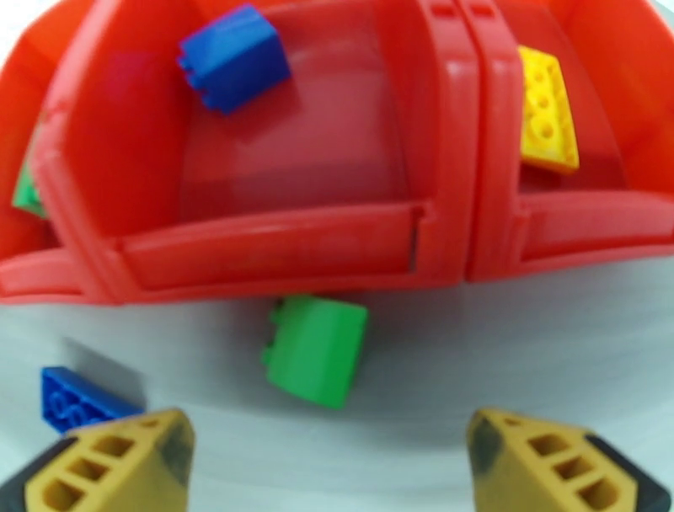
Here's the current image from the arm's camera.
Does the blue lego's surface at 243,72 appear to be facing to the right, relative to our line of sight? yes
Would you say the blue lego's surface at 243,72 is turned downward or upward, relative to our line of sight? down
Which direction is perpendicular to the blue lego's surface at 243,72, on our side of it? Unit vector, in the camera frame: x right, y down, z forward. x=0.52, y=0.81, z=-0.27
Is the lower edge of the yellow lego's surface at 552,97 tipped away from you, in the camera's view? no
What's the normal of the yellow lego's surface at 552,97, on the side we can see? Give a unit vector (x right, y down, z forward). x=-0.16, y=-0.11, z=-0.98
